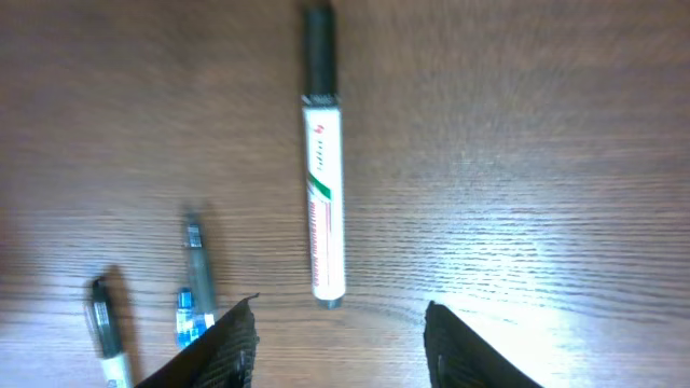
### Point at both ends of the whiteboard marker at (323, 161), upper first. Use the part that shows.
(317, 2) and (330, 308)

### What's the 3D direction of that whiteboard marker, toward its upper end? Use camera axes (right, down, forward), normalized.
(-0.02, -0.94, -0.34)

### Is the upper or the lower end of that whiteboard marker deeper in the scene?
the lower end

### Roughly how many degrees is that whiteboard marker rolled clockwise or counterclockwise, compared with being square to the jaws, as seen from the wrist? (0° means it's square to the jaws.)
2 degrees counterclockwise

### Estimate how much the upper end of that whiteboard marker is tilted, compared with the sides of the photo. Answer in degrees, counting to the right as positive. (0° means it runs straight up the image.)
-2

